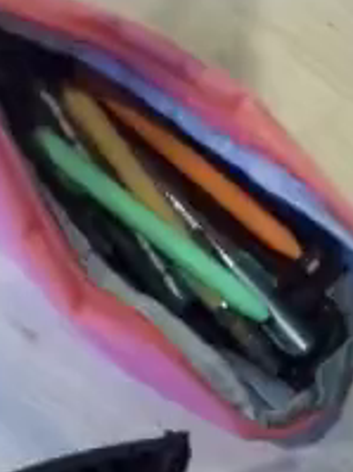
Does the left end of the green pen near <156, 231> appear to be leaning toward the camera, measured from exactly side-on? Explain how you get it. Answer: Ends: left <33, 135>; right <268, 319>
Axis, right to left (right, down, forward): [-0.76, -0.60, 0.25]
Result: No
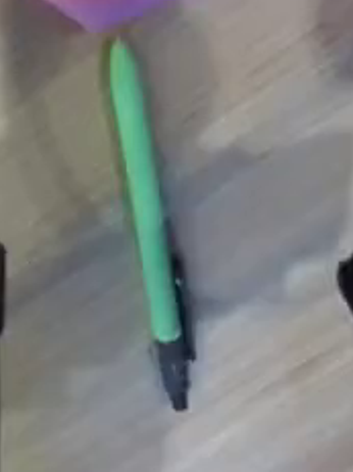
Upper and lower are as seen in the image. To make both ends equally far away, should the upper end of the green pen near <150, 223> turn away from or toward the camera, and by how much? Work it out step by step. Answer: Ends: upper <116, 39>; lower <185, 409>
Axis, lower to upper (right, down, forward): [-0.16, -0.92, -0.35]
Result: Turn it away from the camera by 20 degrees
